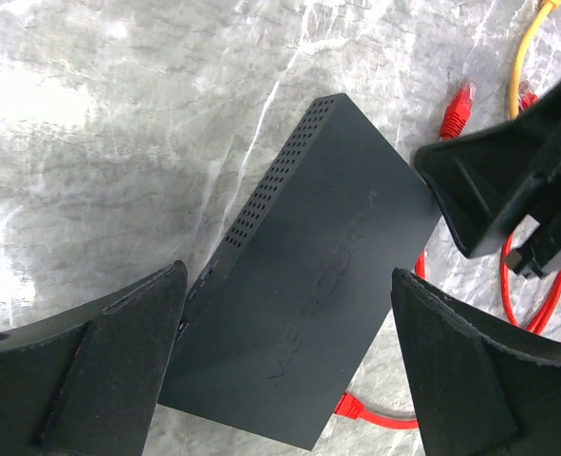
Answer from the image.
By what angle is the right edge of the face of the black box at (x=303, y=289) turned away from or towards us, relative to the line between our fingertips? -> away by 31 degrees
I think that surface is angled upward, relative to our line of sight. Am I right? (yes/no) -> no
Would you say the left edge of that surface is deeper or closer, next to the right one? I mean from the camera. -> closer
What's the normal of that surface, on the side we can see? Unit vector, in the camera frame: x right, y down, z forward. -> (0.46, 0.17, -0.87)
